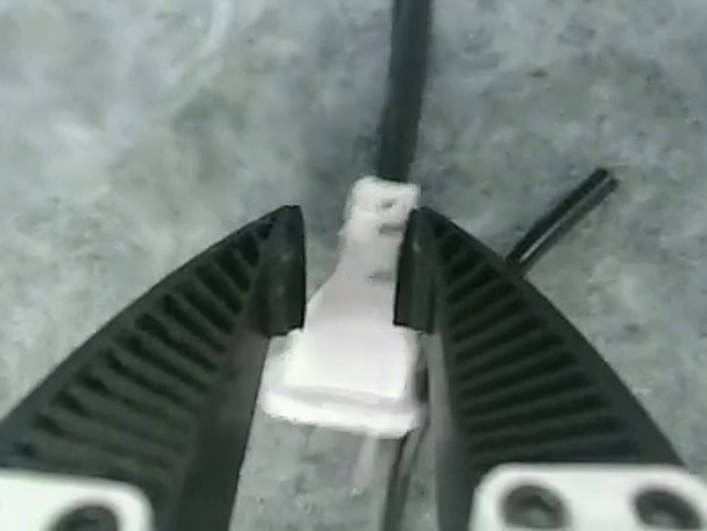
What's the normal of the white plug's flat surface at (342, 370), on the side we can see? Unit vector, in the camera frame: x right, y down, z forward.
[-0.09, 0.31, -0.95]
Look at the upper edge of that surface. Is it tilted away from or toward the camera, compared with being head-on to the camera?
toward
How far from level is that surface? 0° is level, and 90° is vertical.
10°
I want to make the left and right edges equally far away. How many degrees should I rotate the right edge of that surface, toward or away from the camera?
turn it 7° away from the camera
